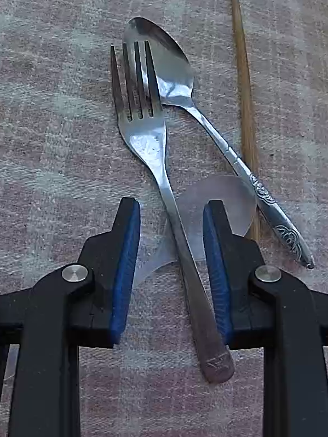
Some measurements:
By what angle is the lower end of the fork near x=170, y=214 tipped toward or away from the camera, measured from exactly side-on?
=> away from the camera by 2 deg
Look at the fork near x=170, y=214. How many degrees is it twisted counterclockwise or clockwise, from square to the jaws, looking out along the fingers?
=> counterclockwise by 19 deg
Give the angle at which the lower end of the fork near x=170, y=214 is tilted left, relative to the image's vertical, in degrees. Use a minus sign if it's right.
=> -17
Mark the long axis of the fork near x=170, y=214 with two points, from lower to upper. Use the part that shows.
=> x=224, y=381 and x=120, y=43
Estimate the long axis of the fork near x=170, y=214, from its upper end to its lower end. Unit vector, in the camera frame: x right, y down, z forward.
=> (0.29, 0.96, 0.03)
